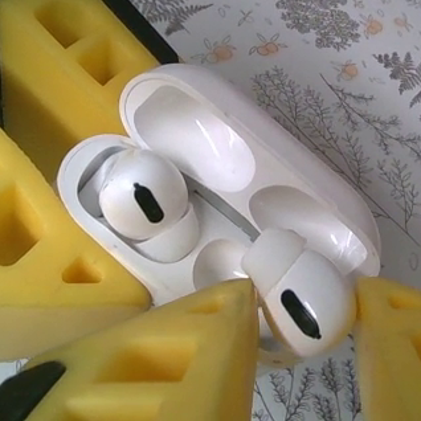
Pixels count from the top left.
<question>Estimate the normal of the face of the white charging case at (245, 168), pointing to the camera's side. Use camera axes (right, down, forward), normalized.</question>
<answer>x=-0.40, y=0.59, z=-0.70</answer>
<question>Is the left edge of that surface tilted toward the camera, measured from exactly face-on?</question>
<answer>Nope.</answer>
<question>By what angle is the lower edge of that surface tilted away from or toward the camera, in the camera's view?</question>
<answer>Away from the camera by 35 degrees.</answer>
